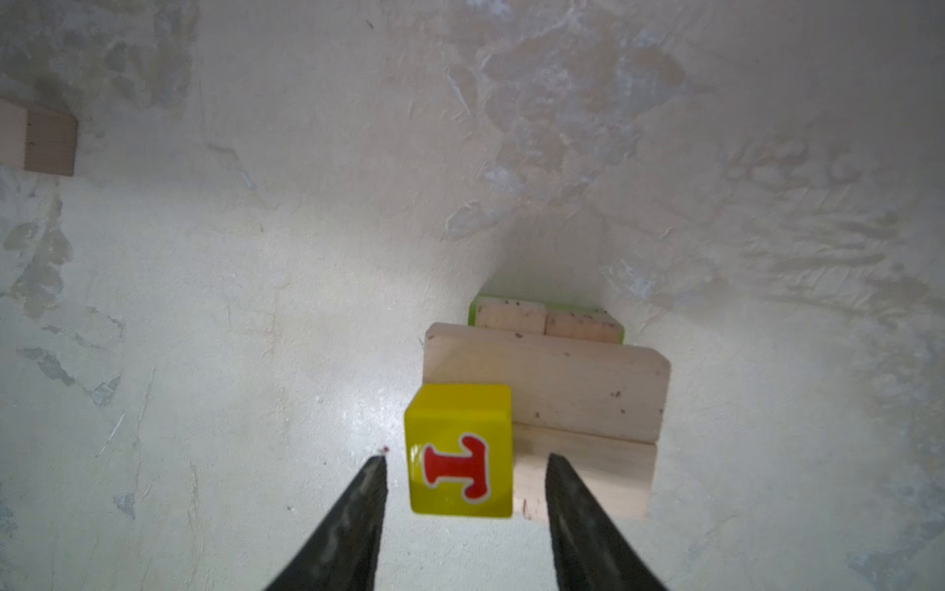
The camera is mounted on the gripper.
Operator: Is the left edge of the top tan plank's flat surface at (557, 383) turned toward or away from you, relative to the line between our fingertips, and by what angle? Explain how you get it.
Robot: Normal (right, down, forward): (-0.12, 0.15, -0.98)
Line between the fingertips: (1.00, 0.00, 0.03)
Result: Away by 8°.
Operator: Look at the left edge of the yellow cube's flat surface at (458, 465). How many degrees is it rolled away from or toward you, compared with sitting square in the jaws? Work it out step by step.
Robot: Normal (right, down, forward): (-0.09, 0.13, -0.99)
Line between the fingertips: (1.00, 0.00, 0.03)
Result: Away by 7°.
